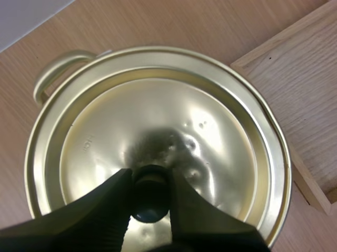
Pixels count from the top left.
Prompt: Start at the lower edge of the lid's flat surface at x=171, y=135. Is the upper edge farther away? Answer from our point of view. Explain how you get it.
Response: Normal (right, down, forward): [-0.08, 0.12, -0.99]
Result: nope

